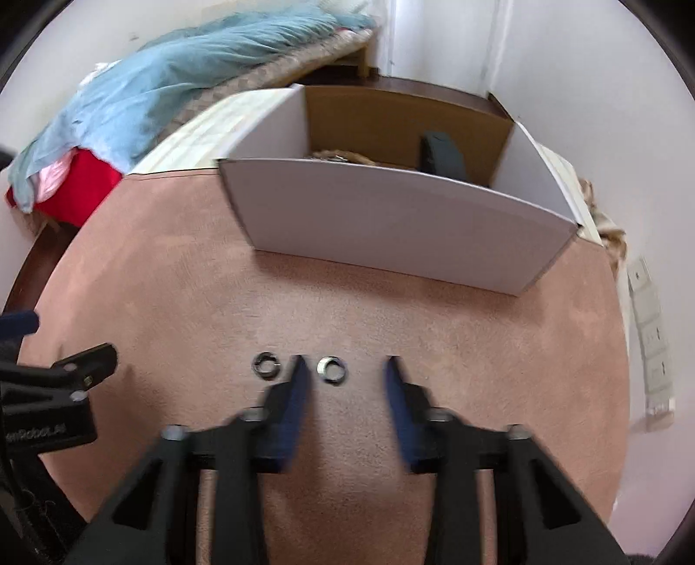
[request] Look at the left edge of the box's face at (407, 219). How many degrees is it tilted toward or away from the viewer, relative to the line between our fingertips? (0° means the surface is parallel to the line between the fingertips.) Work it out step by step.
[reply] Normal (right, down, forward): x=-0.18, y=0.84, z=-0.51
Line between the fingertips: x=1.00, y=0.00, z=0.01
Result: 11 degrees away from the viewer.
